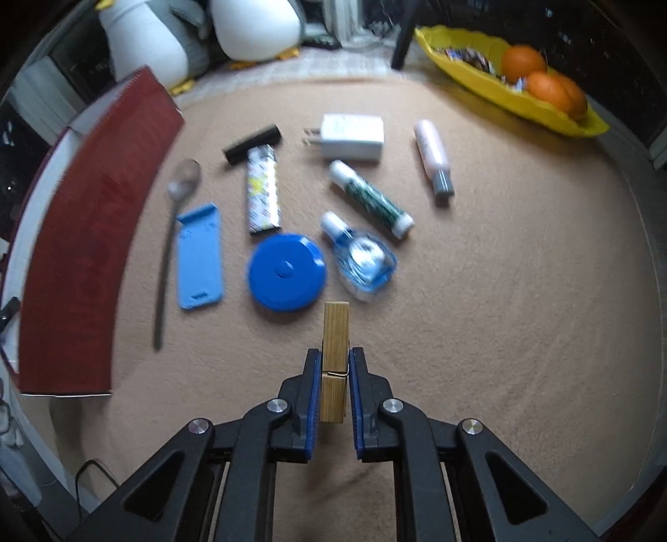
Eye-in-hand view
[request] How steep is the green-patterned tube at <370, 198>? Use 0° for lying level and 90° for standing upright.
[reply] 0°
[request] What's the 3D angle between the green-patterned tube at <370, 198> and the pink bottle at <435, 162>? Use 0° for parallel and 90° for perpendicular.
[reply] 39°
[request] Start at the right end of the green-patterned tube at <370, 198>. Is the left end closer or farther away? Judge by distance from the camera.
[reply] farther away
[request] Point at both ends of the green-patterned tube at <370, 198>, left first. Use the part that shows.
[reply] <329, 165> and <409, 233>
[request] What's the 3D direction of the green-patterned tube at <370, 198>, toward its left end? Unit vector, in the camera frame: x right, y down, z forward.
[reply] (-0.66, -0.70, 0.29)
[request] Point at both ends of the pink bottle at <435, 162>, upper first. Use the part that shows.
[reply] <422, 119> and <446, 206>
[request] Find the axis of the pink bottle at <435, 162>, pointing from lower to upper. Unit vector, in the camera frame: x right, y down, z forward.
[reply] (-0.05, -0.98, 0.21)
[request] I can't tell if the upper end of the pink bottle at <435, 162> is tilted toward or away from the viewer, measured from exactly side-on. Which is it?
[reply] away
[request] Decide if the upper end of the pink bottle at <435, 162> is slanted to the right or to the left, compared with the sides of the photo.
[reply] left
